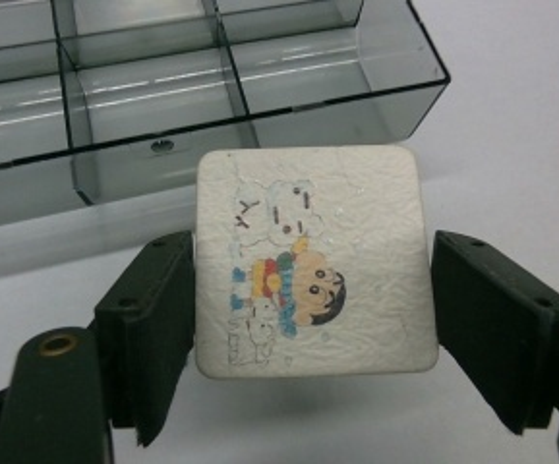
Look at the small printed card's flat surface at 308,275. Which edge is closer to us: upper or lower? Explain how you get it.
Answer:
Normal (right, down, forward): x=0.00, y=-0.25, z=-0.97
Result: lower
